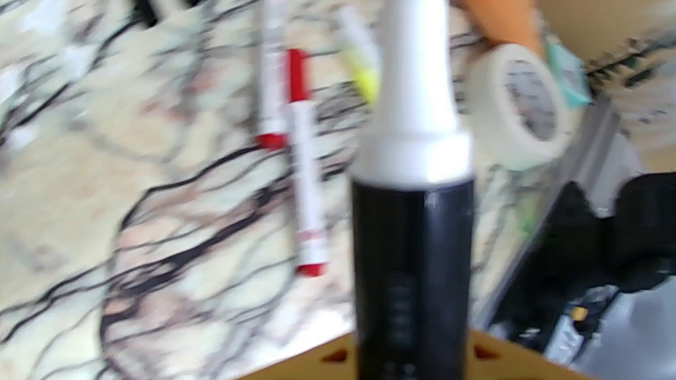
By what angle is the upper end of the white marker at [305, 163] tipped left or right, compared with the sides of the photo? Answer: left by 5 deg
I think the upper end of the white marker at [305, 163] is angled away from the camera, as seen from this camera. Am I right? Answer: yes
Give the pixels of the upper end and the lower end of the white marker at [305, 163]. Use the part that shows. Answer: [297, 49] and [316, 276]
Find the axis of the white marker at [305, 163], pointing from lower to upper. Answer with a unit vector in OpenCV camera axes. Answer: (-0.10, -0.97, 0.21)
